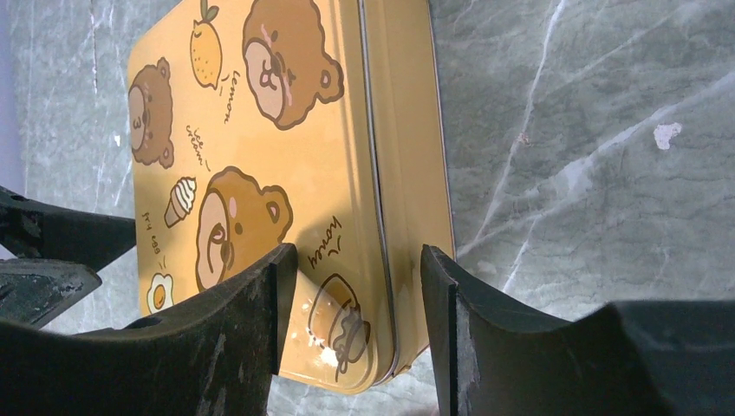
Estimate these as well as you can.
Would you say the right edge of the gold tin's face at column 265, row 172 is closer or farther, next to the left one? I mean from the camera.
Closer
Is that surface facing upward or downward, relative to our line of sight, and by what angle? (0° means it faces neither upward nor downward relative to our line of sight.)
1° downward
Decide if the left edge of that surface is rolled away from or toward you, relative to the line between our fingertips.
Away from me
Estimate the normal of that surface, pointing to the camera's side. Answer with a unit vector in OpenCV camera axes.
x=-0.59, y=0.07, z=-0.80
